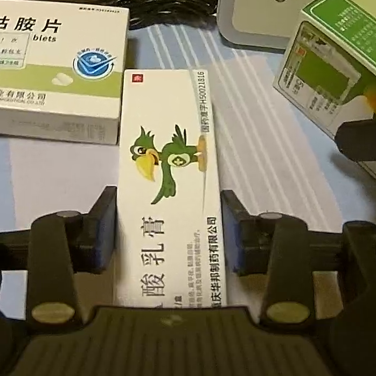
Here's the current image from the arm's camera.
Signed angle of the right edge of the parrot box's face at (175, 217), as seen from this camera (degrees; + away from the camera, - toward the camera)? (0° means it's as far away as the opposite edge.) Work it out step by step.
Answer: Normal (right, down, forward): (0.06, -0.34, -0.94)
Result: 2
